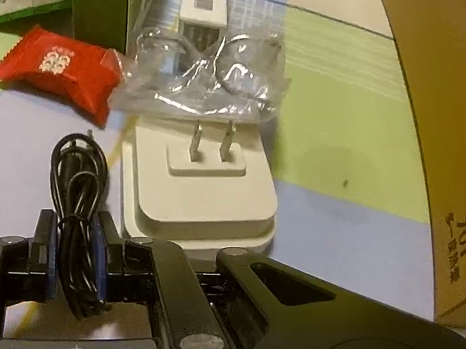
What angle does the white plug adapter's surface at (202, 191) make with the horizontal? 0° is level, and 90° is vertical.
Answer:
2 deg
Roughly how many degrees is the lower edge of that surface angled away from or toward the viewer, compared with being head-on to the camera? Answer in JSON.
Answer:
{"direction": "toward", "degrees": 31}
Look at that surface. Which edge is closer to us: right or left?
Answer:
left
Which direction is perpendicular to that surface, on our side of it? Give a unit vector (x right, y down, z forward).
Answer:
[0.28, -0.53, -0.80]
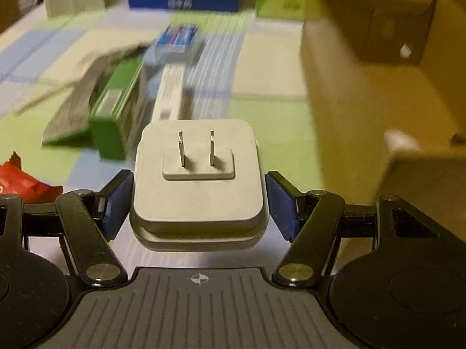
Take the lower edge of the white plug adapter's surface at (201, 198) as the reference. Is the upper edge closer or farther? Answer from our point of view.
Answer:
farther
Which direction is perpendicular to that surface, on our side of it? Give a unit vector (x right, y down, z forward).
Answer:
[0.04, -0.54, -0.84]
